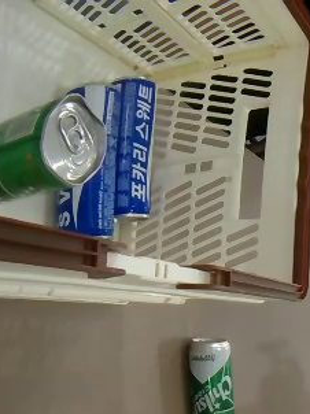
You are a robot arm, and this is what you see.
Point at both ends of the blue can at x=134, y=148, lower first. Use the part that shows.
x=132, y=219 and x=140, y=77
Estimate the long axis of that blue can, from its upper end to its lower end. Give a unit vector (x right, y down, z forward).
[0.01, 1.00, -0.09]
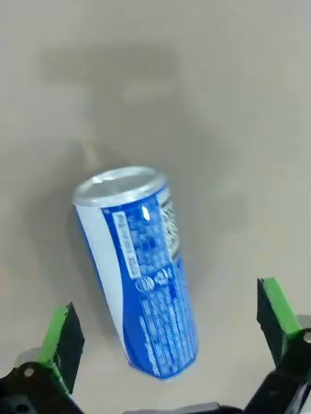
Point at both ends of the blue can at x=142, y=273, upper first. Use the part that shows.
x=118, y=167 and x=167, y=379
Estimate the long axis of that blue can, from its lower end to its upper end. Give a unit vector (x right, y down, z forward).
[-0.17, -0.92, -0.35]
